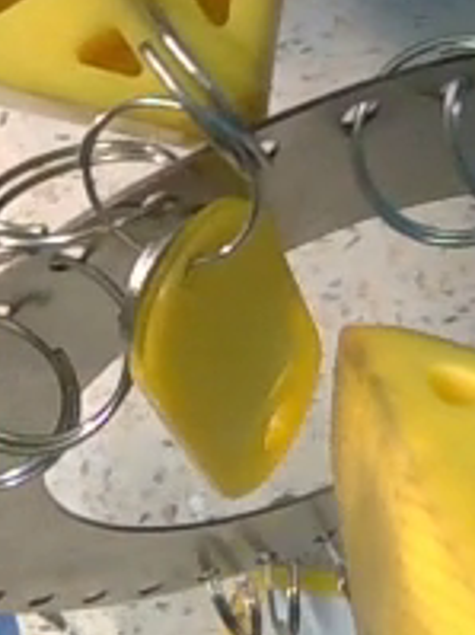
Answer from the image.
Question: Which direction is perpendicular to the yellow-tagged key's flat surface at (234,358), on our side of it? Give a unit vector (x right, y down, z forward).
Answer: [0.58, 0.48, -0.66]

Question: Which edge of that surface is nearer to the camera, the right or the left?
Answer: the left edge

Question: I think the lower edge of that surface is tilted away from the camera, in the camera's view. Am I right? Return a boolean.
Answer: true

